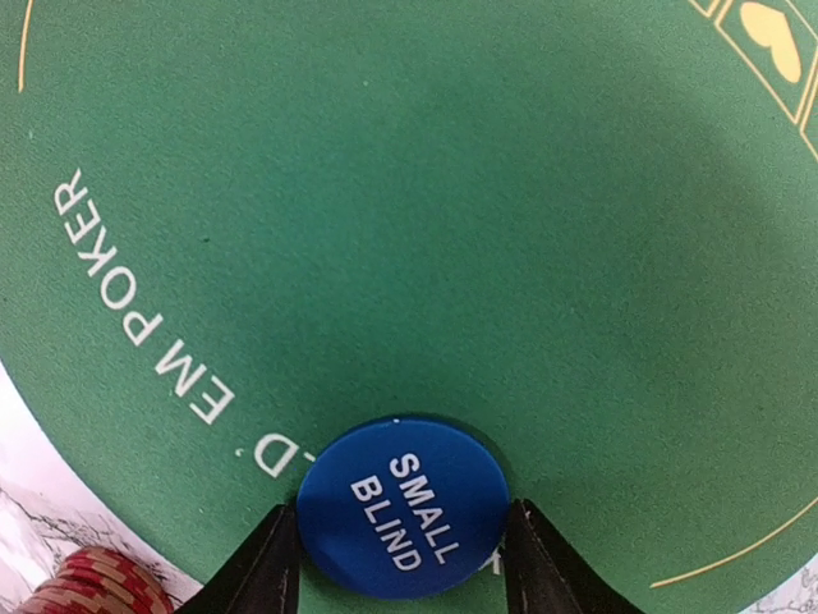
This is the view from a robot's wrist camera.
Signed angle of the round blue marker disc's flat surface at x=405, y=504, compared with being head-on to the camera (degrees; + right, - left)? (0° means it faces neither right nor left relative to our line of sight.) 3
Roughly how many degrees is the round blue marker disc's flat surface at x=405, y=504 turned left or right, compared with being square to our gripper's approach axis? 2 degrees right
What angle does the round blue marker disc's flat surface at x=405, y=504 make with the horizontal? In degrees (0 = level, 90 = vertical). 2 degrees
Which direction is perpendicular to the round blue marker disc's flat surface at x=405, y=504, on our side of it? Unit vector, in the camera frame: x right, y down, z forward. (0.06, 0.04, -1.00)
